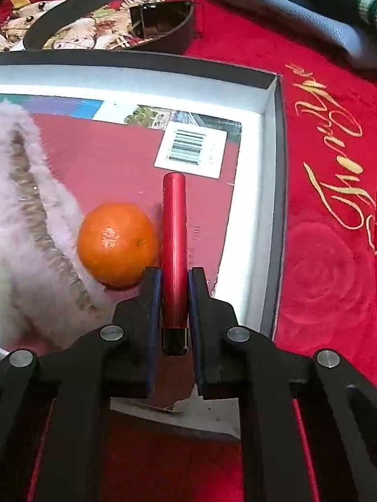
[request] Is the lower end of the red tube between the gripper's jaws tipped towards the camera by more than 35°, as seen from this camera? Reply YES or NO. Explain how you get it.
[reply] Ends: lower (174,354); upper (174,172)
Axis, upper to lower (right, down, forward): x=0.02, y=0.96, z=-0.27
Result: NO
